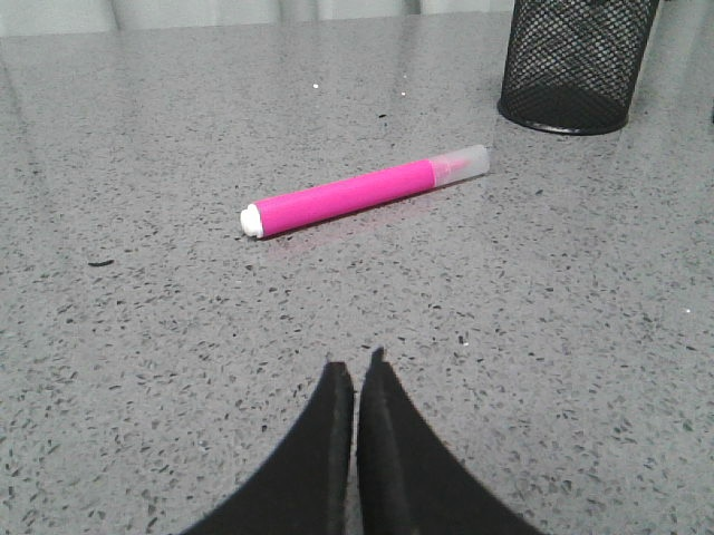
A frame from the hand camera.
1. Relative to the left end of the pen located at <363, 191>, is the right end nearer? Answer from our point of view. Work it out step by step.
Ends: right <489, 158>; left <241, 223>
Axis, left to right (right, down, forward): (0.87, -0.28, 0.41)
Result: No
